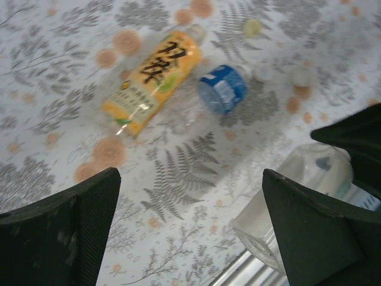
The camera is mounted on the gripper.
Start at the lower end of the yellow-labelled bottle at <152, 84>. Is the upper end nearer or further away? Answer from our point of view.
Further away.
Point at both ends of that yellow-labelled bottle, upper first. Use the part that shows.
<192, 37> and <113, 129>
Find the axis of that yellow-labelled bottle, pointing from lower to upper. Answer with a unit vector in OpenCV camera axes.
[0.58, -0.78, 0.24]
